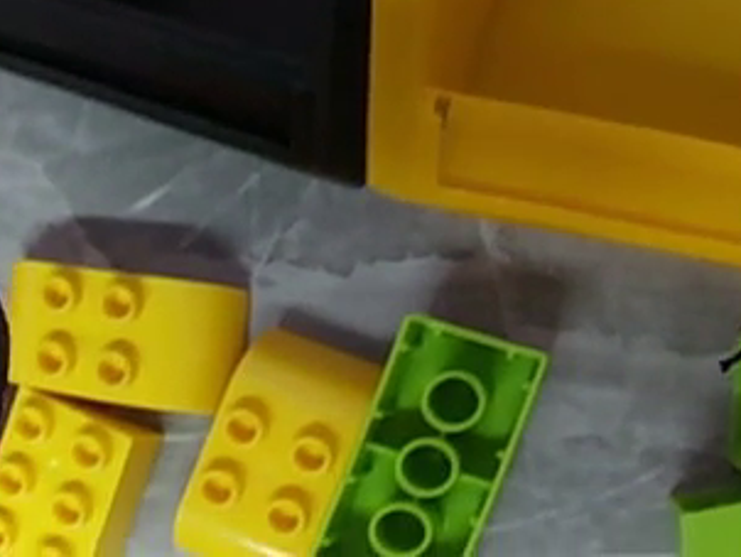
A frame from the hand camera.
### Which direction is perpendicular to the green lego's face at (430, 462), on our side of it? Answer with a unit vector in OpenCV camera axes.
(-0.21, -0.10, -0.97)

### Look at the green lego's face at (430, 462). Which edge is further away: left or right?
the left edge

